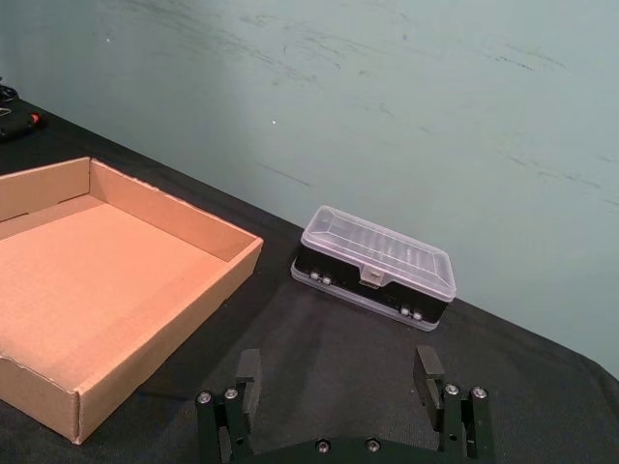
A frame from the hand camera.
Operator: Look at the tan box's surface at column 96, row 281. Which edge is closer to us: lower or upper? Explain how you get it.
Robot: Normal (right, down, forward): x=0.31, y=-0.84, z=-0.45
Result: Lower.
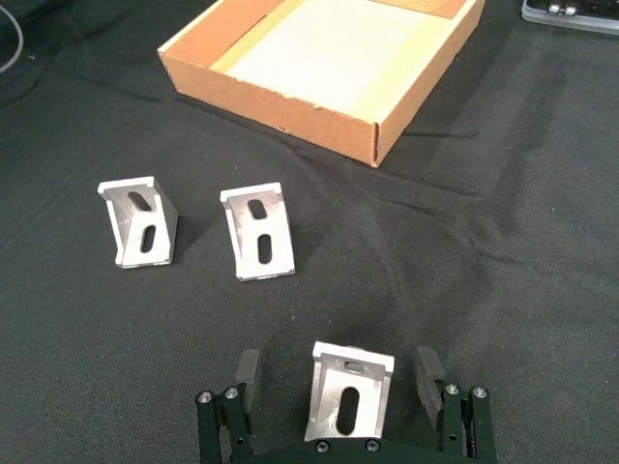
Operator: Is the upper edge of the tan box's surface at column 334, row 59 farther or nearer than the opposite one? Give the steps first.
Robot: Normal (right, down, forward): x=-0.09, y=-0.52, z=-0.85
Result: Farther.
